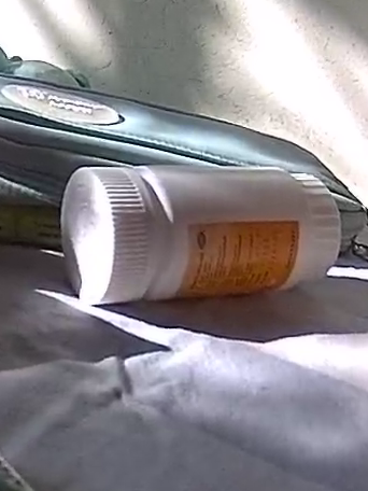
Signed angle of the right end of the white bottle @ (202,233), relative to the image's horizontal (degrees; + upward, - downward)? 4
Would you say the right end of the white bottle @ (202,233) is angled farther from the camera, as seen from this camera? Yep.
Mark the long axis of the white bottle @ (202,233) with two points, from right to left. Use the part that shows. (340,225) and (63,244)
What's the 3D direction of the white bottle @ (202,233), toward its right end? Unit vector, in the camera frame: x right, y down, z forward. [0.88, -0.08, 0.47]
